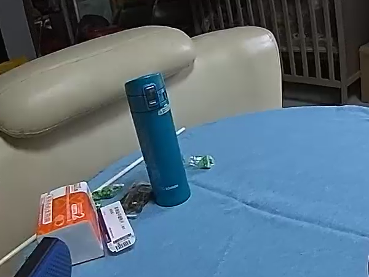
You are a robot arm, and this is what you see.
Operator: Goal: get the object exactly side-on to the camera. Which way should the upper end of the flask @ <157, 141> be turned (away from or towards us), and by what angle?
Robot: Turn it away from us by 25°
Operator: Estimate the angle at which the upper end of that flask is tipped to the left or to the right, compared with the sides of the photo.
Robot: Left by 13°
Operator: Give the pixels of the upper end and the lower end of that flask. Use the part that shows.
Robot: <142, 75> and <173, 206>
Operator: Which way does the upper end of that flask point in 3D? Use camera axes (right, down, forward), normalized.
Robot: [-0.18, -0.89, -0.42]
